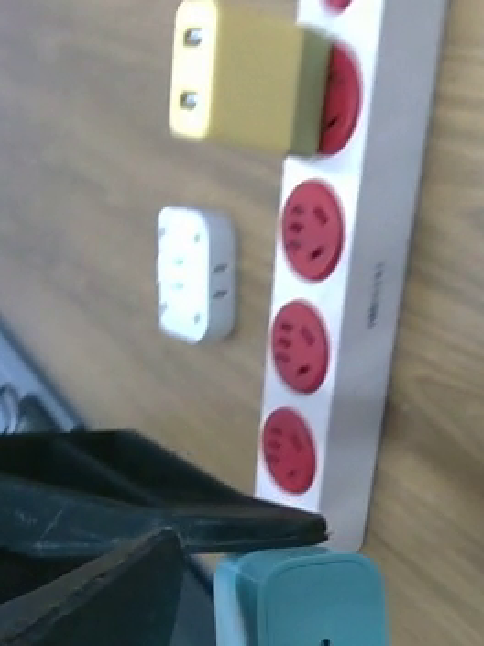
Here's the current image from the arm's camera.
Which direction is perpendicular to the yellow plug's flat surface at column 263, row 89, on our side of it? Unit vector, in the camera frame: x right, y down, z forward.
[0.47, 0.28, -0.83]
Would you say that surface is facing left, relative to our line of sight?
No
